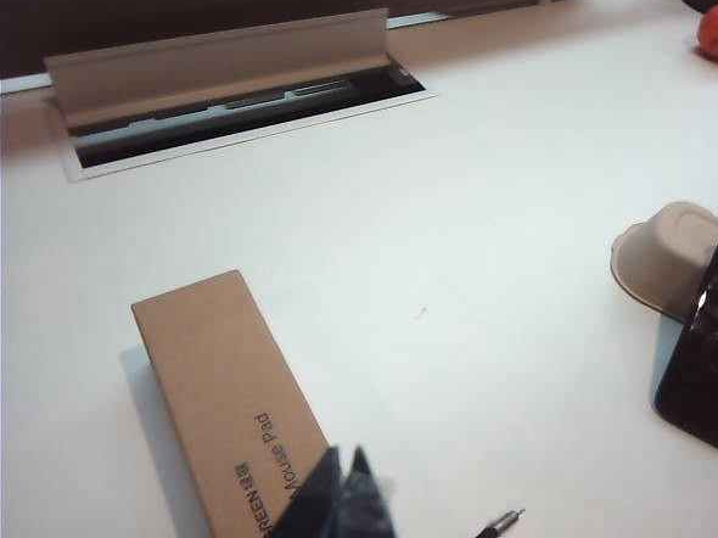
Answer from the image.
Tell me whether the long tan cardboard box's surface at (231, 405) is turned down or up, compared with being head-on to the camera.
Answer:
up
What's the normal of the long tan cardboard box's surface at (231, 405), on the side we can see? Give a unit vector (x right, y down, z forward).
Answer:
(0.07, -0.64, -0.77)
